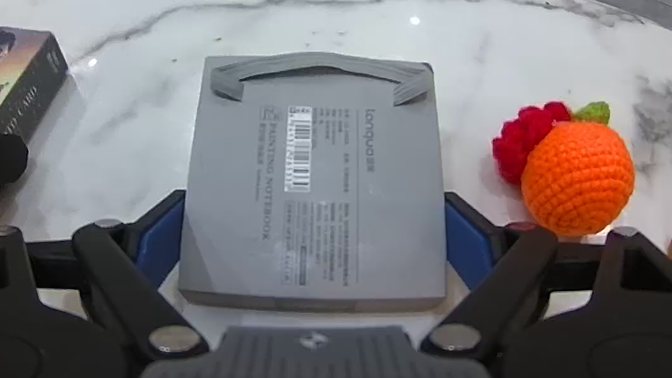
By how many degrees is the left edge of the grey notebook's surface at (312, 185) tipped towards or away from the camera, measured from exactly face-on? Towards by 1°
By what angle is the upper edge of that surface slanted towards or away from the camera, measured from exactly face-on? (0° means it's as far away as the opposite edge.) Away by 15°
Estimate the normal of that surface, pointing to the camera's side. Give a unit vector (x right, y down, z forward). (0.05, -0.25, -0.97)
